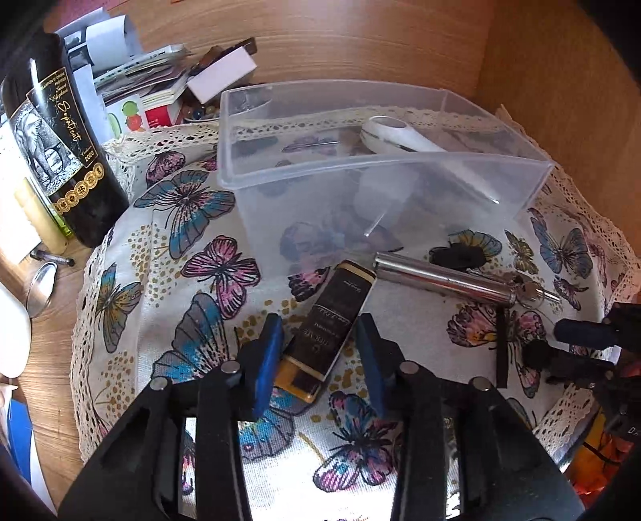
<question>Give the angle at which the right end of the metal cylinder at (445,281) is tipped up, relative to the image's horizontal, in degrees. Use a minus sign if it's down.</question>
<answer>-14</answer>
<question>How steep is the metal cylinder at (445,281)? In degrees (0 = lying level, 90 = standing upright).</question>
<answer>0 degrees</answer>
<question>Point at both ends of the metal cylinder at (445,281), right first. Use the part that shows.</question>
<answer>(515,299) and (373,262)</answer>
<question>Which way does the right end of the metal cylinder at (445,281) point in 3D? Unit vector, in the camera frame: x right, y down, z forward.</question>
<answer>(0.96, 0.24, -0.13)</answer>
